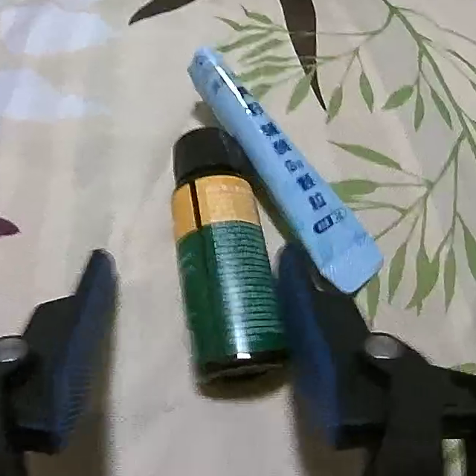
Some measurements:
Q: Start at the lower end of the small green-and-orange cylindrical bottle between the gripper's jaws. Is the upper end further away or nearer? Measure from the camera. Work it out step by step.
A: Ends: upper (201, 127); lower (244, 379)
Axis, lower to upper (right, down, forward): (-0.17, -0.87, 0.47)
Result: further away
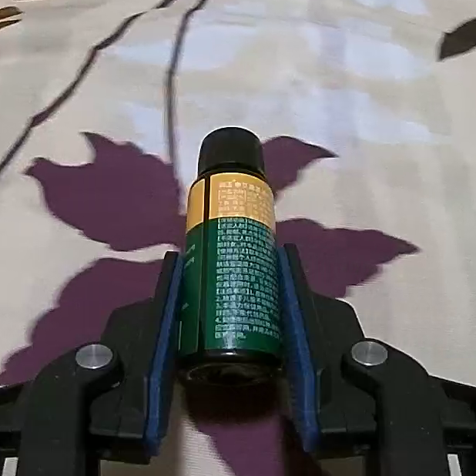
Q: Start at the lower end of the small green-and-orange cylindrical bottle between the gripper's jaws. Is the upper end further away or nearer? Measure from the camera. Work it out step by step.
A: Ends: upper (228, 127); lower (234, 384)
Axis, lower to upper (right, down, forward): (-0.03, -0.83, 0.56)
Result: further away
